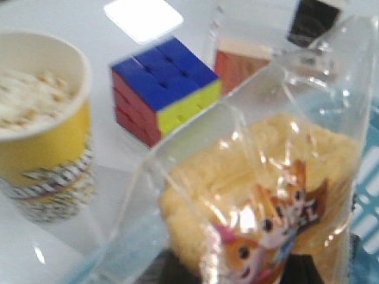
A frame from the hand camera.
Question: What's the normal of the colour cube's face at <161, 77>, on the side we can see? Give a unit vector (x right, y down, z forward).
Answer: [0.00, -0.61, -0.79]

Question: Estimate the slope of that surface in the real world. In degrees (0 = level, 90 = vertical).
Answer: 2 degrees

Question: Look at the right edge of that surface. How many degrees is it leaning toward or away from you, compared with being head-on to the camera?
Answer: 4 degrees toward

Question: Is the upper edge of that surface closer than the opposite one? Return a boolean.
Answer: false

